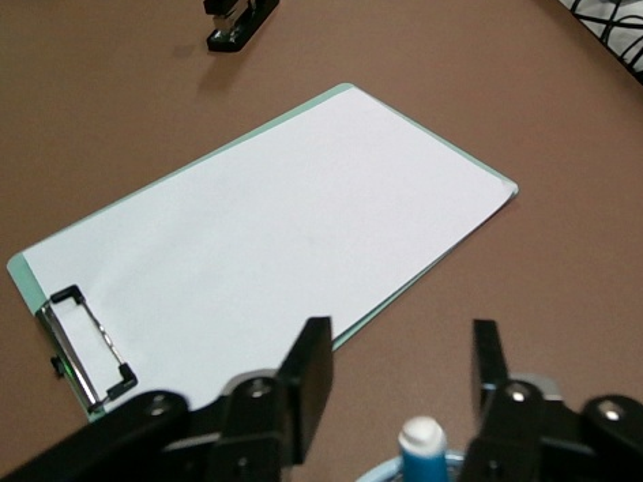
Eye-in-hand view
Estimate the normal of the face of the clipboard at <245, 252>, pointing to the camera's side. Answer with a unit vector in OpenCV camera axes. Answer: [-0.16, -0.64, -0.75]
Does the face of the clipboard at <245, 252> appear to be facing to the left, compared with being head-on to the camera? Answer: yes
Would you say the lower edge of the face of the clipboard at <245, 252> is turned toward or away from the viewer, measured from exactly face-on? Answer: toward
